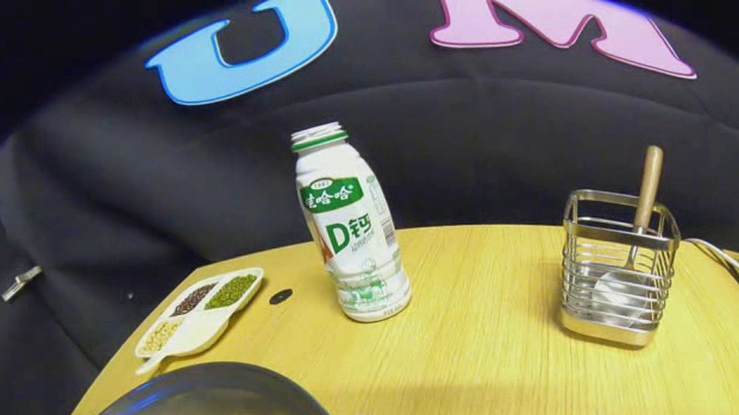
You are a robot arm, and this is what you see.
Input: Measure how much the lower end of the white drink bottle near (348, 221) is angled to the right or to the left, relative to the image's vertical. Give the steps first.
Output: Ends: lower (384, 319); upper (313, 126)
Result: 20 degrees right
